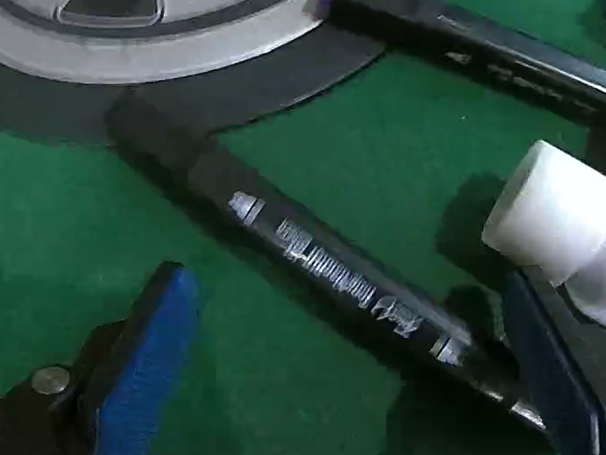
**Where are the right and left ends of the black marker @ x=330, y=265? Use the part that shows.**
x=555, y=411 and x=116, y=100

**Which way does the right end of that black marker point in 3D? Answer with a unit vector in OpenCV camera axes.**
[0.79, 0.57, -0.21]

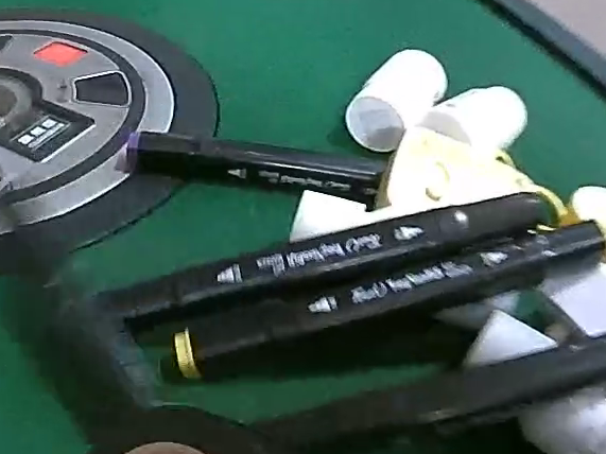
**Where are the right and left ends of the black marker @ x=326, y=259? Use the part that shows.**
x=550, y=208 and x=103, y=314

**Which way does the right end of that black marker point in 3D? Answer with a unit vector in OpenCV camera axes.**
[0.97, -0.23, 0.06]

